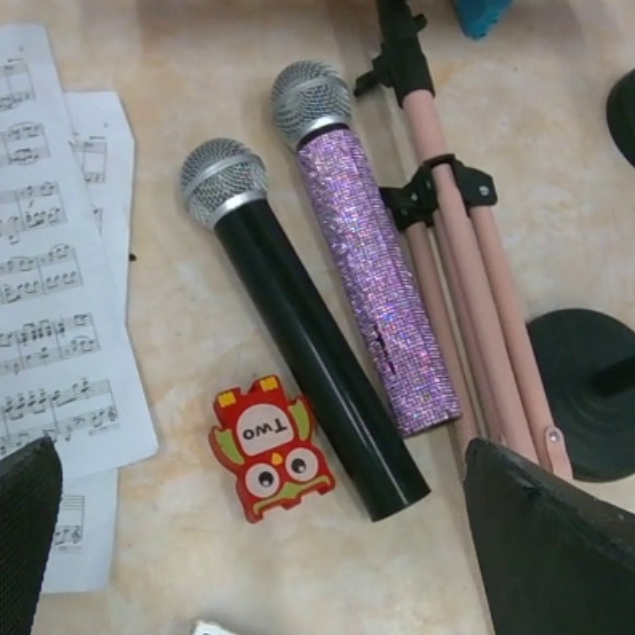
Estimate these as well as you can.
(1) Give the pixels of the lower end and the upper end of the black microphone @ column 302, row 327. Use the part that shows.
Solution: column 401, row 510 and column 201, row 143
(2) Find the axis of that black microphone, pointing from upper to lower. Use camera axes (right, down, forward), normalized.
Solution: x=0.48, y=0.86, z=-0.18
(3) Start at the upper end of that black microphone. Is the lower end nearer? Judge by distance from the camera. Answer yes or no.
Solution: yes
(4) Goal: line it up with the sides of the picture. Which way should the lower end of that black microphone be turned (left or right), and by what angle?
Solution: turn it 29° left
